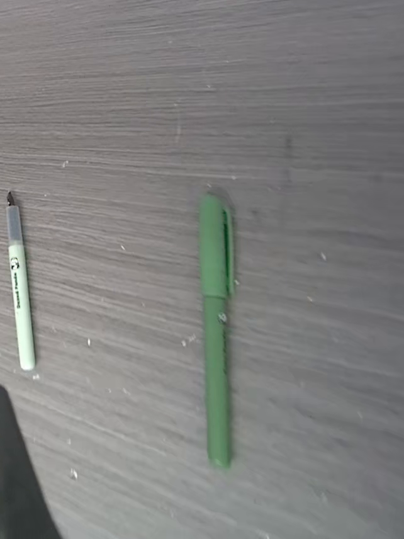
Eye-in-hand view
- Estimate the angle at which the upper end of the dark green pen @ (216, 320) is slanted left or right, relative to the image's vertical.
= 0 degrees
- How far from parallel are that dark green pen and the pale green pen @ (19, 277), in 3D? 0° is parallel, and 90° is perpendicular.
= 16 degrees
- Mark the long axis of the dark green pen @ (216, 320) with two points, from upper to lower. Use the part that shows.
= (216, 193) and (216, 466)
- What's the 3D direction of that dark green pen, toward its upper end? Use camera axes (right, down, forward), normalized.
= x=0.06, y=-0.98, z=0.21
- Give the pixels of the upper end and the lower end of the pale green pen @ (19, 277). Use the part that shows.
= (10, 192) and (28, 370)
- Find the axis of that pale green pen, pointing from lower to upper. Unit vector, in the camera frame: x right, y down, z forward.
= x=-0.23, y=-0.95, z=0.22
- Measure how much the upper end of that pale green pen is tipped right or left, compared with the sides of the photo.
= 6 degrees left
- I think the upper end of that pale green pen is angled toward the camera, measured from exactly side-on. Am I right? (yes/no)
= no
